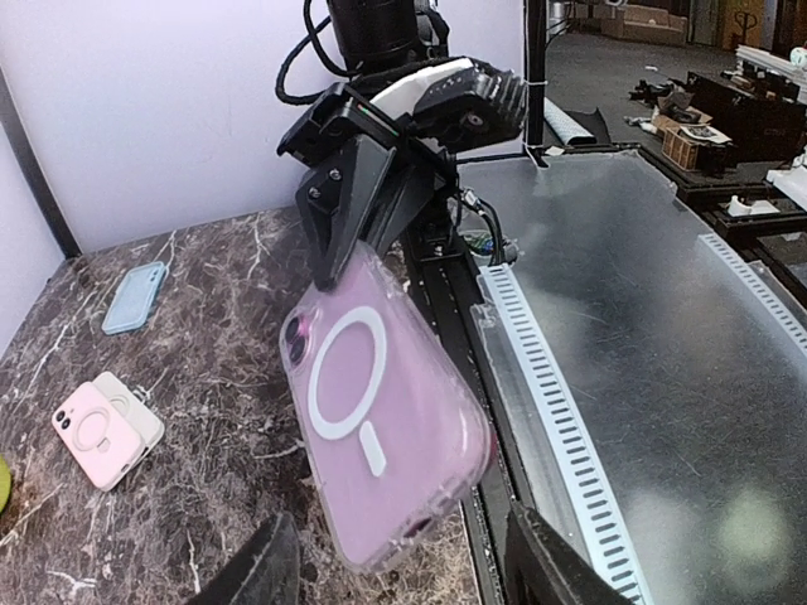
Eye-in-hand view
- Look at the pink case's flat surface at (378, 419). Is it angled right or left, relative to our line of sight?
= Left
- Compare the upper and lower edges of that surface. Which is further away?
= The upper edge
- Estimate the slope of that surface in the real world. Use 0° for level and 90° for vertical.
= 44 degrees
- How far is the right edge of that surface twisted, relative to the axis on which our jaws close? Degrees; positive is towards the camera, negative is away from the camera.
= 47
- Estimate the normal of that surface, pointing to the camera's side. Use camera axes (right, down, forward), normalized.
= [-0.74, -0.37, -0.56]
